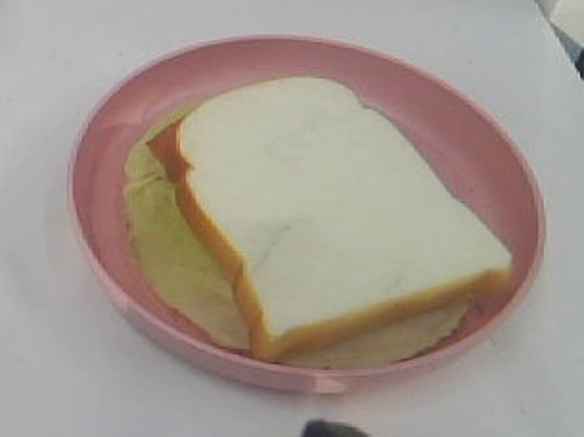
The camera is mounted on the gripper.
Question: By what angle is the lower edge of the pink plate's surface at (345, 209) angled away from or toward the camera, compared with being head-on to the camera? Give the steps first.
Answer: Normal (right, down, forward): [0.16, -0.65, -0.74]
Result: toward the camera by 42°

